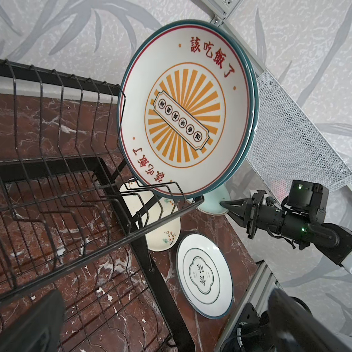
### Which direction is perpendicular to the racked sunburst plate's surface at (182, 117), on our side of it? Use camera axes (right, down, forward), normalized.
x=-0.54, y=0.12, z=-0.83

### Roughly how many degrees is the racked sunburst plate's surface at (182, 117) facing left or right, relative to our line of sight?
Left by 31 deg.

